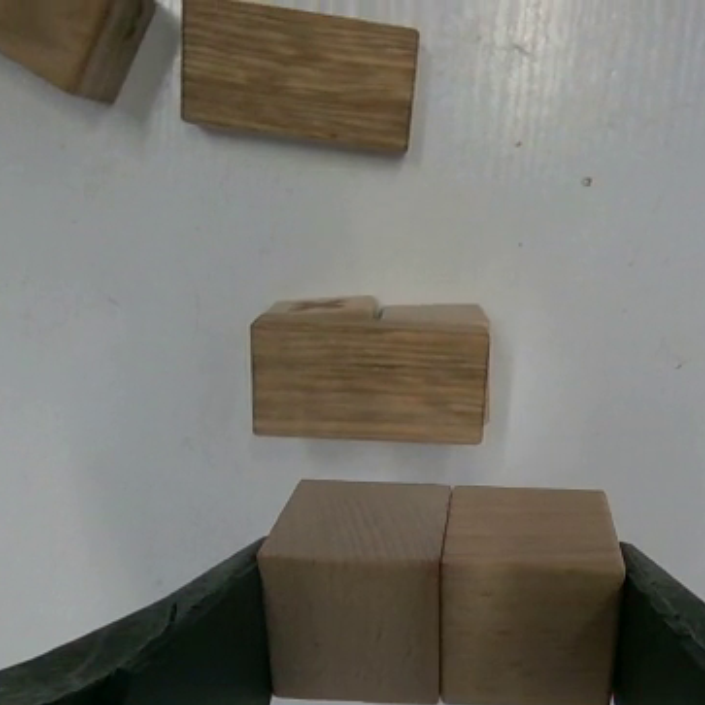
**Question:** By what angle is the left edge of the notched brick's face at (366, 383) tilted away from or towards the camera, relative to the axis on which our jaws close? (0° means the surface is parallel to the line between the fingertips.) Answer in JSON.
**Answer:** {"direction": "towards", "degrees": 6}

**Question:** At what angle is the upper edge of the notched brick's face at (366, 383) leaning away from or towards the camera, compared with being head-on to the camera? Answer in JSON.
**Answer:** {"direction": "towards", "degrees": 12}

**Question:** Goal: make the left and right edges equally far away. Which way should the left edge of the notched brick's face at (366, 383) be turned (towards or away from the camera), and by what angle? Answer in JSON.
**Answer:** {"turn": "towards", "degrees": 2}

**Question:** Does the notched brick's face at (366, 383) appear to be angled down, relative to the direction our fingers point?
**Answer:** No.

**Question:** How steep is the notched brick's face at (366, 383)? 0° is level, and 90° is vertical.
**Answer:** 2 deg.

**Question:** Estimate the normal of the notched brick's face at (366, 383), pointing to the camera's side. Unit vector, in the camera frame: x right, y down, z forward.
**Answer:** [-0.05, 0.17, -0.98]

